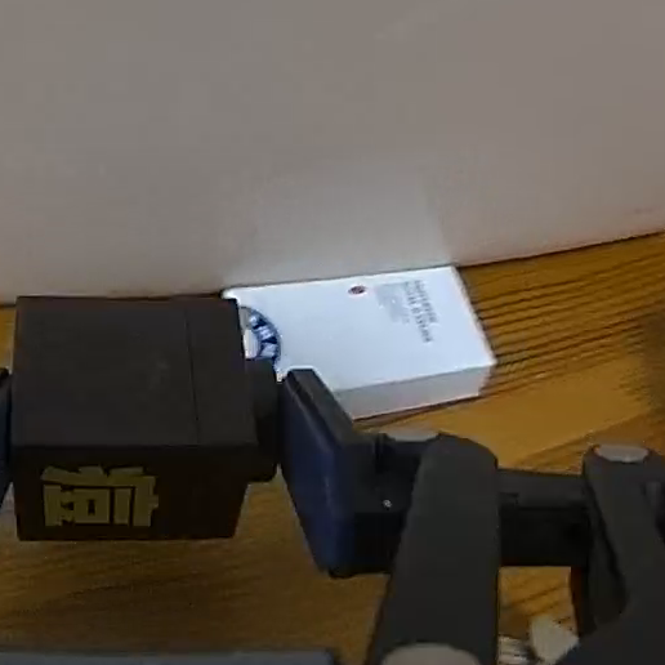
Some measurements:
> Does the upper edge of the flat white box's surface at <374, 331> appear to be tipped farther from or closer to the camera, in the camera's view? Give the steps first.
Normal (right, down, forward): (0.18, -0.57, -0.80)
Result: Farther.
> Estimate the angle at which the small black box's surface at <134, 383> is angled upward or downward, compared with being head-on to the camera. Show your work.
Normal (right, down, forward): (0.12, -0.72, -0.69)
Result: 43° up.
